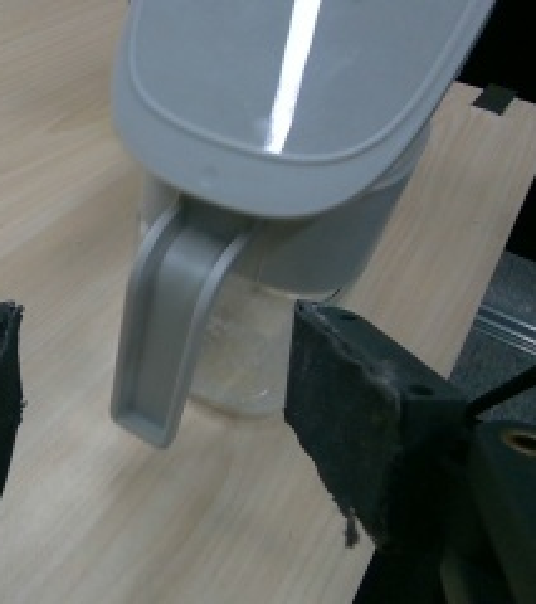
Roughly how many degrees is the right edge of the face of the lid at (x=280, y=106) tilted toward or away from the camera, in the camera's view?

1 degree away from the camera.

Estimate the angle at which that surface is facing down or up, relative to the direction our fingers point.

32 degrees up.

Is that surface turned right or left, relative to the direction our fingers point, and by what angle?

17 degrees left.

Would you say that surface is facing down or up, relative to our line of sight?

Up.

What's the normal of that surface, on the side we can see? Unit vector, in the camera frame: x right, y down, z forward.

[0.02, -0.25, -0.97]

